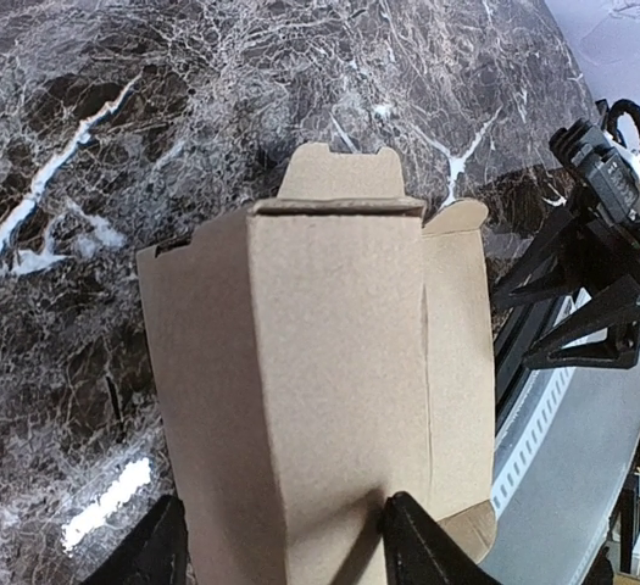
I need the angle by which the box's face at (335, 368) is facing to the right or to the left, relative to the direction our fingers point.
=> 26 degrees to the right
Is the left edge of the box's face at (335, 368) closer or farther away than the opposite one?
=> closer
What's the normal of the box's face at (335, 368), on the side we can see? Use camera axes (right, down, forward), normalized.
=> x=0.48, y=0.01, z=-0.88
